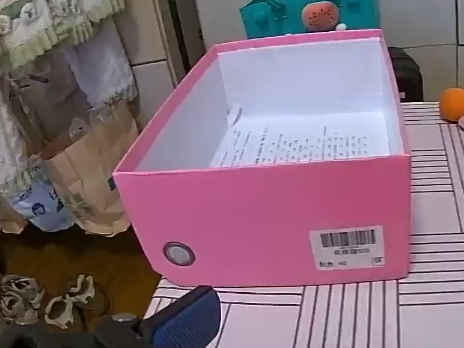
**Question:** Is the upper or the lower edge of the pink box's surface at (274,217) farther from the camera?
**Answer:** lower

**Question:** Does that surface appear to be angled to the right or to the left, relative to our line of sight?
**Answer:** left

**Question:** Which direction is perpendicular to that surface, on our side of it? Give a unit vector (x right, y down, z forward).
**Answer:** [-0.22, 0.56, -0.80]

